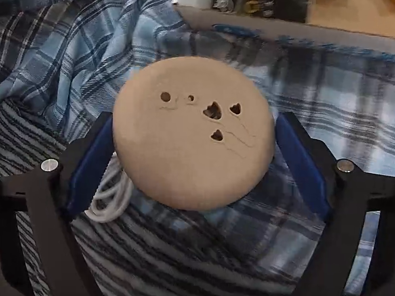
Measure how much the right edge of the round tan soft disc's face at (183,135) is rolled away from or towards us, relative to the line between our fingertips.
2 degrees away
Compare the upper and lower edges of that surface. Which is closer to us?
lower
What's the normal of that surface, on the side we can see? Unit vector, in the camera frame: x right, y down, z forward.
x=0.03, y=-0.13, z=-0.99
